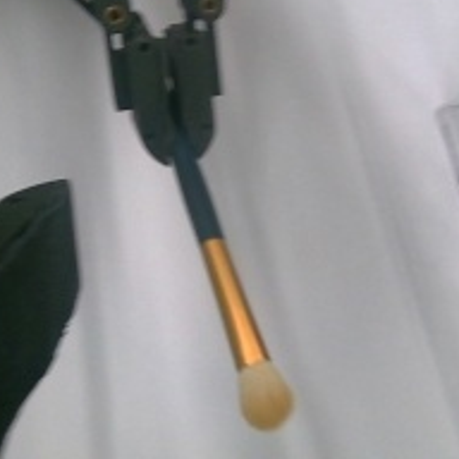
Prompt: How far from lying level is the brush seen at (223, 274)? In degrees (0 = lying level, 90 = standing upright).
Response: 24 deg

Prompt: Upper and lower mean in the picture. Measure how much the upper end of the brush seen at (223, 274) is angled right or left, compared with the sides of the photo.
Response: 20 deg left

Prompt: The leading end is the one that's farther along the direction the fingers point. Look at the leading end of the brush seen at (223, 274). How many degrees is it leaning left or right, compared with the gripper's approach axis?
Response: 21 deg left

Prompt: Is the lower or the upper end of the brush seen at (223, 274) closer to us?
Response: the lower end

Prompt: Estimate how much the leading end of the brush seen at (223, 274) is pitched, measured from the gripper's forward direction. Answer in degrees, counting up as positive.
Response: 29

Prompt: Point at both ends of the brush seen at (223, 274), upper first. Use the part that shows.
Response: (173, 134) and (278, 427)

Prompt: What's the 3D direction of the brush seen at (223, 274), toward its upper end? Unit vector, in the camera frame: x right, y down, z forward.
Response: (-0.30, -0.76, 0.58)

